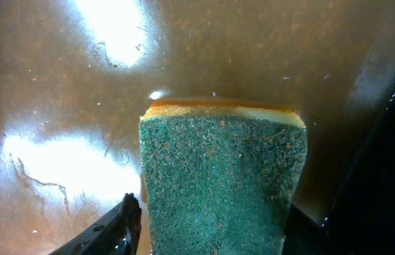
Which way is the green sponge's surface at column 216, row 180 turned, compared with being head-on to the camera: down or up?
Down.

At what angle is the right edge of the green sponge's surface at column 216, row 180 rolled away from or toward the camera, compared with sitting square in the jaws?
Toward by 3°.

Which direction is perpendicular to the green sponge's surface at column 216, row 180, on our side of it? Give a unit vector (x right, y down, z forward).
(-0.08, 0.29, -0.95)

